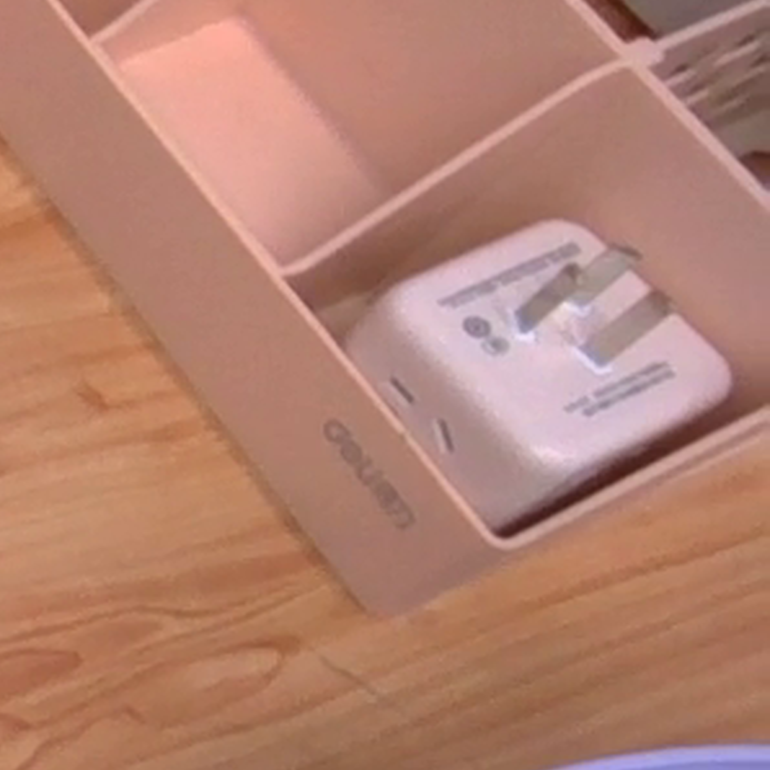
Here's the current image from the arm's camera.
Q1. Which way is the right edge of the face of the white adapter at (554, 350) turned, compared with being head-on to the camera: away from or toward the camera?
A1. away

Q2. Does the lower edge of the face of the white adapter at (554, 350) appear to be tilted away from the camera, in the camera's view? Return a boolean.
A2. false

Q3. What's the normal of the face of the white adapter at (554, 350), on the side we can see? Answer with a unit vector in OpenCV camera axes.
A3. x=0.48, y=-0.53, z=-0.70

